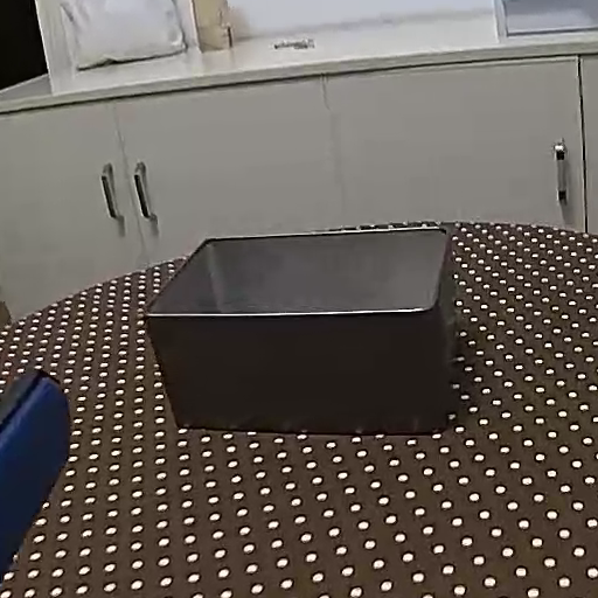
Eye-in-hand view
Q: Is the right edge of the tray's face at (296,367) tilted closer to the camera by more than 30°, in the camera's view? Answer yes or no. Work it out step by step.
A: Normal (right, down, forward): (-0.25, 0.46, -0.85)
Result: No.
